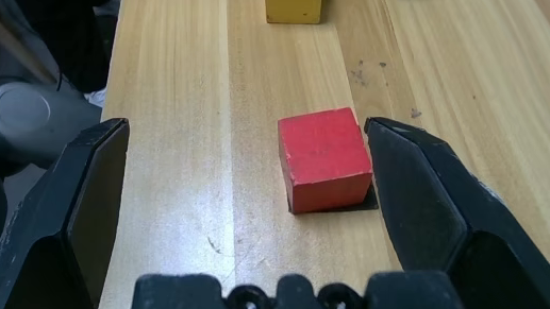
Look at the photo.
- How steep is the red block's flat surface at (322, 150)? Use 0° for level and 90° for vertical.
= 2 degrees
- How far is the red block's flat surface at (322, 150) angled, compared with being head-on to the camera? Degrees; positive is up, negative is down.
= 27
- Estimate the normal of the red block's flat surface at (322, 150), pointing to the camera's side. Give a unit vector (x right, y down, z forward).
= (-0.01, -0.45, -0.89)
